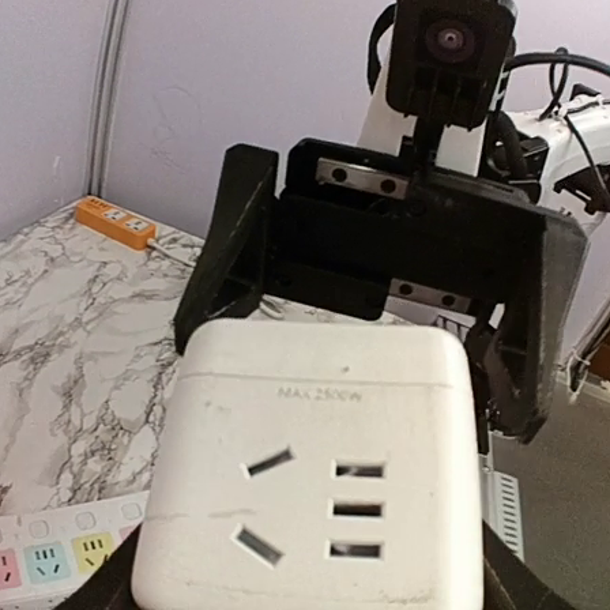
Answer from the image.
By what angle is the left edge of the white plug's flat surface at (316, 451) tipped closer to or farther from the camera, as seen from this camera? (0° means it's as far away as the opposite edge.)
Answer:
farther by 3 degrees
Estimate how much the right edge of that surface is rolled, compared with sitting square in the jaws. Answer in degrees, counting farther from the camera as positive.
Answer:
-3
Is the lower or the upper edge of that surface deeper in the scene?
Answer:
upper
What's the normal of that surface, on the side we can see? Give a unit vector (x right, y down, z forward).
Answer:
x=-0.07, y=-0.61, z=-0.79
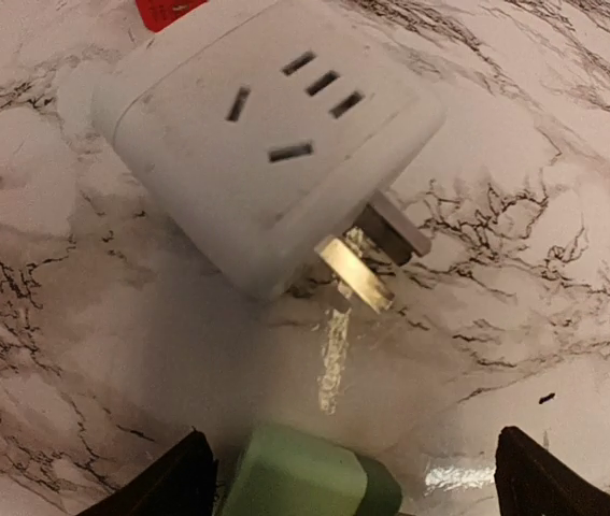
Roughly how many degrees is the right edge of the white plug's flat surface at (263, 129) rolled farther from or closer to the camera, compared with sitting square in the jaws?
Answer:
farther by 11 degrees
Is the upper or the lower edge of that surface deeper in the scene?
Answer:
upper
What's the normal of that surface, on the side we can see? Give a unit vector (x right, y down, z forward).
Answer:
x=0.06, y=-0.13, z=-0.99
